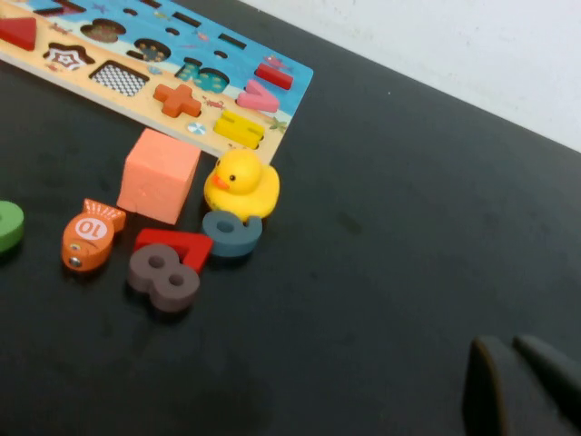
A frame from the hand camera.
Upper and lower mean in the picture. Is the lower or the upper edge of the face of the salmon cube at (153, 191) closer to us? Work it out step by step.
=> Normal (right, down, forward): x=-0.05, y=0.60, z=-0.80
Result: Upper.
